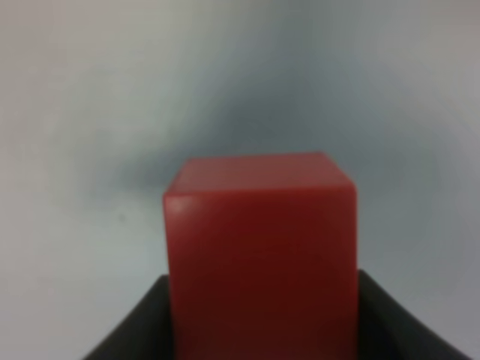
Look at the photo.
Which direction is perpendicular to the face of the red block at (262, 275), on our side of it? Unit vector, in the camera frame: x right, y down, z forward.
[0.00, 0.18, -0.98]
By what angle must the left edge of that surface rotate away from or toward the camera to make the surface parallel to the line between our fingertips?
0°.
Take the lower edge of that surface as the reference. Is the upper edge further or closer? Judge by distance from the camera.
Closer.
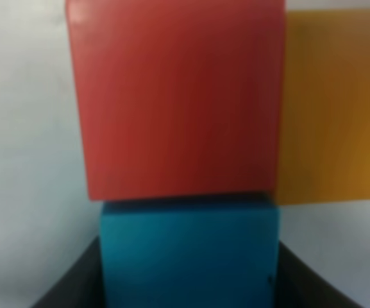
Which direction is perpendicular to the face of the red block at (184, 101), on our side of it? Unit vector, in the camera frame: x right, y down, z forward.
[0.11, 0.32, -0.94]
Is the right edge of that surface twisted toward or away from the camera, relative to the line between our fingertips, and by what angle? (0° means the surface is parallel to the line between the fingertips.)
3° away.
